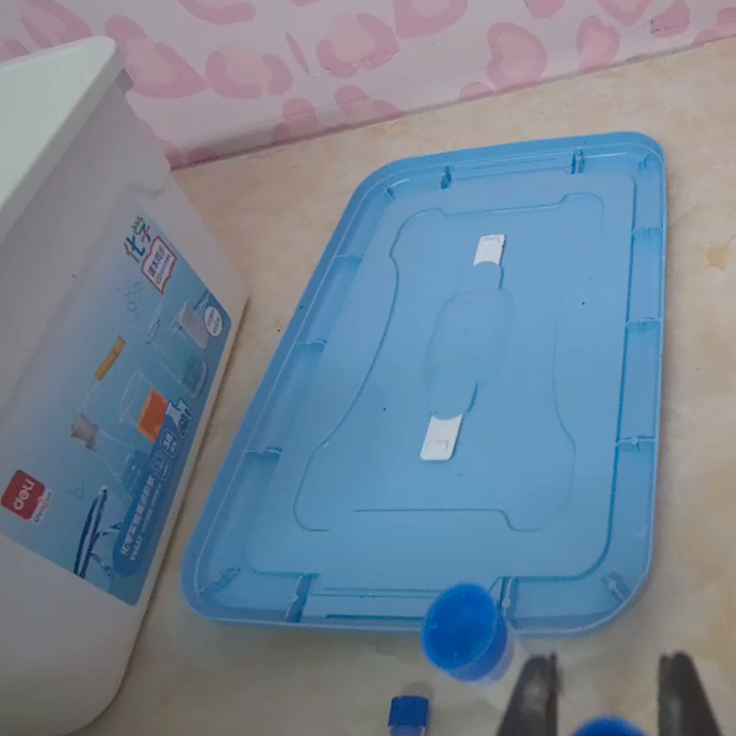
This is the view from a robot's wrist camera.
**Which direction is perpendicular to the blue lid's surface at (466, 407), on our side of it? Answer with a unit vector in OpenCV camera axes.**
(-0.44, -0.59, -0.67)

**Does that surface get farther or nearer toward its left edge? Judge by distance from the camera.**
farther

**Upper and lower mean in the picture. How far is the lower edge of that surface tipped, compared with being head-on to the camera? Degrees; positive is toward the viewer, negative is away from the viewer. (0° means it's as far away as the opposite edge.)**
35

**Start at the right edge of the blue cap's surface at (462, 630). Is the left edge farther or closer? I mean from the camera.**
farther

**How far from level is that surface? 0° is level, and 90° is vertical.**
10°

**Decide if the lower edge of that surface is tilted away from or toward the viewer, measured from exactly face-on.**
toward the viewer

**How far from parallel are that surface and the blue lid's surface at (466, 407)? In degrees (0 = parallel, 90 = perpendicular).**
9°

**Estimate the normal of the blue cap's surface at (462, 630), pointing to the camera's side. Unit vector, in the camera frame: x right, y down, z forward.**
(-0.48, -0.45, -0.75)

